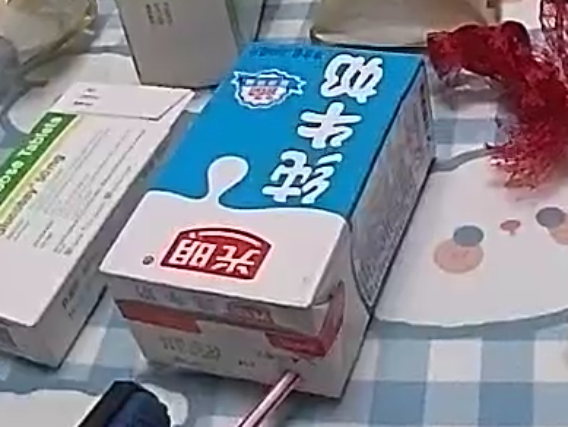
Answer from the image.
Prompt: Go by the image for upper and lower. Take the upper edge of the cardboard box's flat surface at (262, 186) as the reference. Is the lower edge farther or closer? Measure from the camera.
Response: closer

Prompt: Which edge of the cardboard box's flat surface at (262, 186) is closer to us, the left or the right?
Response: the right edge

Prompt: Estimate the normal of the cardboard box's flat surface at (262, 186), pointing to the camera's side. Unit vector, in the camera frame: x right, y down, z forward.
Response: x=-0.20, y=-0.71, z=-0.67

